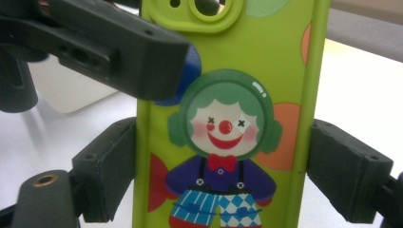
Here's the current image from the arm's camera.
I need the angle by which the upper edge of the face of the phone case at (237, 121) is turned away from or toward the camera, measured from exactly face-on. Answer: 10 deg toward
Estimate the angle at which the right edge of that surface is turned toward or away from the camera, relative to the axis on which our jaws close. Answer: 2 deg toward
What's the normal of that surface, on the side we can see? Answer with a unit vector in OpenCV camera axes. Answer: (-0.02, 0.14, -0.99)
